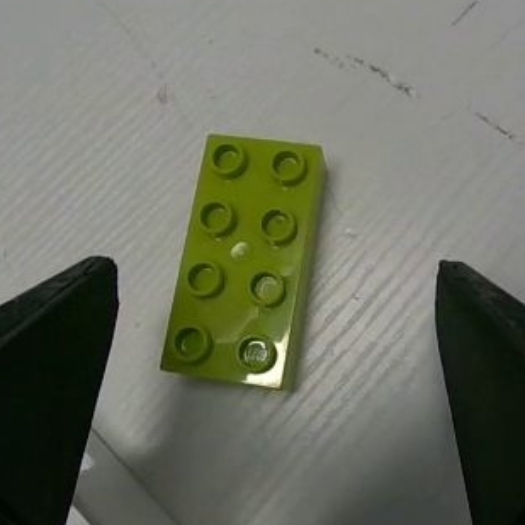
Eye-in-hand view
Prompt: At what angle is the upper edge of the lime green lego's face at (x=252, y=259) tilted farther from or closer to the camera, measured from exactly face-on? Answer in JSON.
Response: {"direction": "farther", "degrees": 11}

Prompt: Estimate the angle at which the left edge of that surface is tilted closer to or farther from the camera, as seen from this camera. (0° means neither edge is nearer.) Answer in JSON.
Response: {"direction": "farther", "degrees": 9}

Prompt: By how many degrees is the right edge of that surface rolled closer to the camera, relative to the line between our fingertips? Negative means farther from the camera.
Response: 5

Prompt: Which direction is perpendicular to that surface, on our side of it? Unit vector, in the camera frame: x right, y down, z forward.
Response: x=-0.15, y=-0.19, z=-0.97

